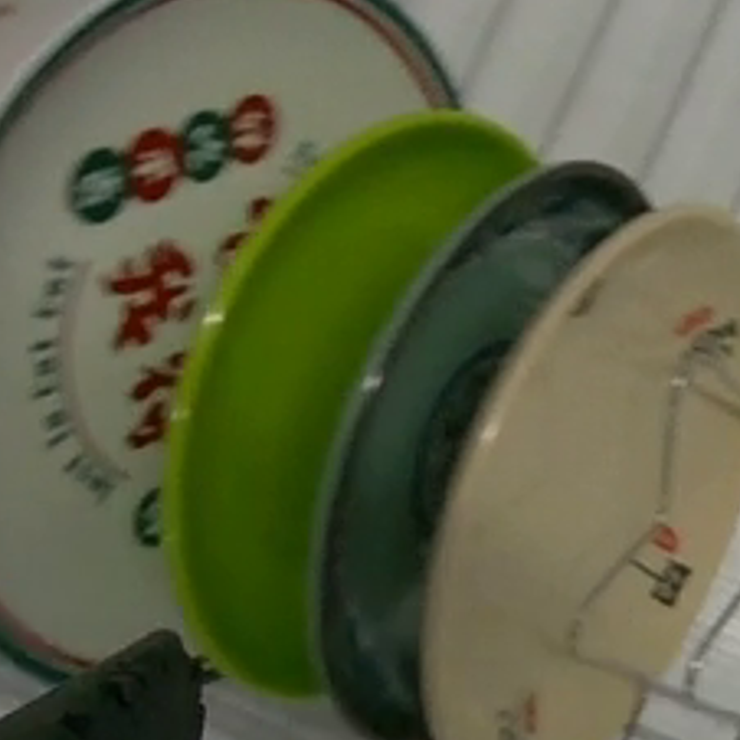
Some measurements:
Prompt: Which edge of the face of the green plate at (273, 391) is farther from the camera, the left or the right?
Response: right

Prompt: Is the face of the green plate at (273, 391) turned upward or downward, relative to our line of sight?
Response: down

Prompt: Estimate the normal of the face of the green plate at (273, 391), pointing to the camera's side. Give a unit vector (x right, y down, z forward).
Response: (0.73, 0.21, -0.65)

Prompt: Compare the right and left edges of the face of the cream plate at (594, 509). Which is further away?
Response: right

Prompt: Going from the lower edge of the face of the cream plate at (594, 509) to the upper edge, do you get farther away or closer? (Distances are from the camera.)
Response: closer

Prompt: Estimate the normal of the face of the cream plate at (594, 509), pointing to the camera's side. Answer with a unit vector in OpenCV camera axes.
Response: (0.73, 0.25, -0.63)

